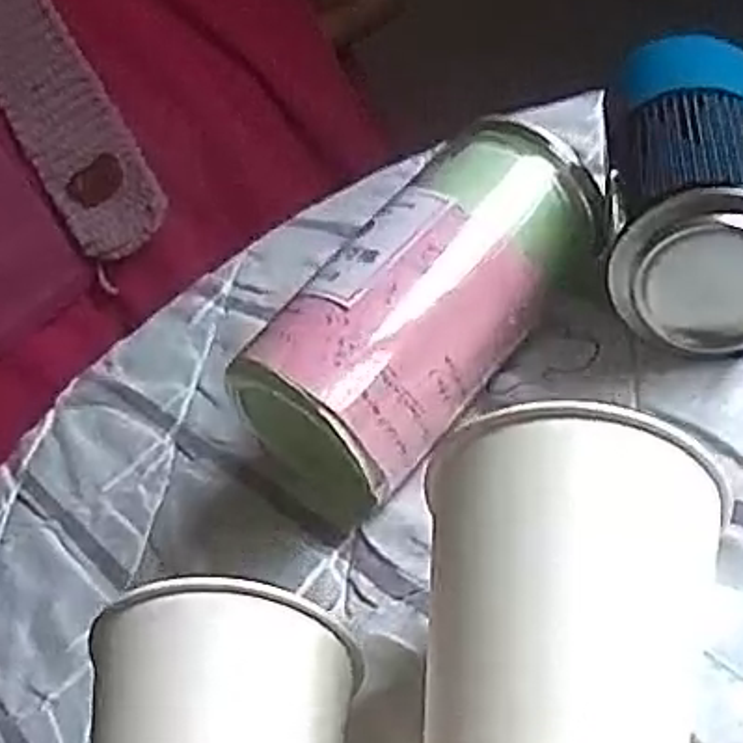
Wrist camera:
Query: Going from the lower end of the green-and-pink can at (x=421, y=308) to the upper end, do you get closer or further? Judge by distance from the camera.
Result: Further
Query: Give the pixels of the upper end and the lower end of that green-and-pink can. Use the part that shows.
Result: (x=567, y=143) and (x=279, y=478)
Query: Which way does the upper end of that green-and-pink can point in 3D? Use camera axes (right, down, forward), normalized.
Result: (0.60, -0.72, 0.35)
